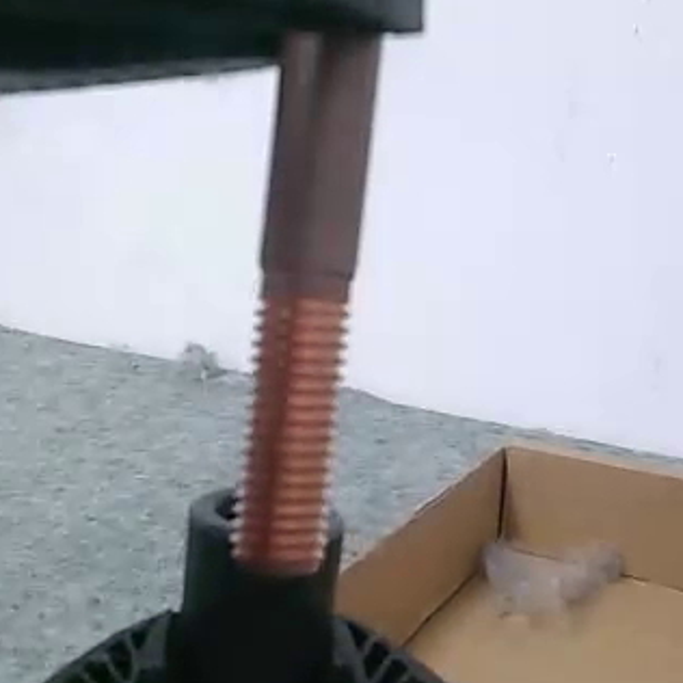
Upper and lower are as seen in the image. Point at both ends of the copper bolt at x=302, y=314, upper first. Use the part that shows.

x=337, y=33 and x=270, y=573

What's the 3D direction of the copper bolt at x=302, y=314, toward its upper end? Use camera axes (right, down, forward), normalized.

x=0.13, y=-0.96, z=-0.24

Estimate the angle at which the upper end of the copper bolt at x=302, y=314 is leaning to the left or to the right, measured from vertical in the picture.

Right by 7°.

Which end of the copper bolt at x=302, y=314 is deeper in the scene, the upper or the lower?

Lower.

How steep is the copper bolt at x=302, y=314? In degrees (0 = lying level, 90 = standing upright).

83°.

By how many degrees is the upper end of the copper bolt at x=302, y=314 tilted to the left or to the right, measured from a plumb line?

Right by 7°.

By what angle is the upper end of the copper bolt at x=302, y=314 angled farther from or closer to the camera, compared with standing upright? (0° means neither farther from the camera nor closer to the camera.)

Farther by 1°.

